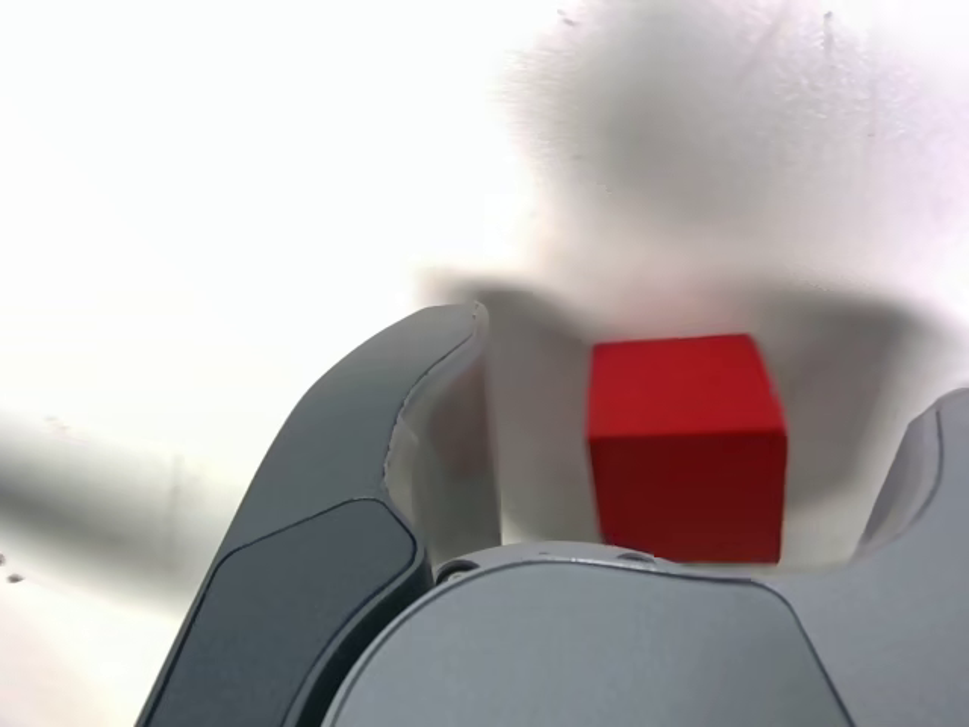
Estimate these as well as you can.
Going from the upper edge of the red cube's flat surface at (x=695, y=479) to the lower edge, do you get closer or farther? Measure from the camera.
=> farther
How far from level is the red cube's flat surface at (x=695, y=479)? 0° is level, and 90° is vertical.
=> 8 degrees
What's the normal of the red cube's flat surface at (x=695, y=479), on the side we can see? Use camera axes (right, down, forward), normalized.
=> (-0.08, 0.45, -0.89)
